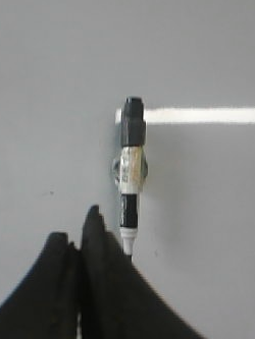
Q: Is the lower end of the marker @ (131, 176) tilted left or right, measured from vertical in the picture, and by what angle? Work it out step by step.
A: Ends: lower (127, 255); upper (134, 98)
Result: left by 3°
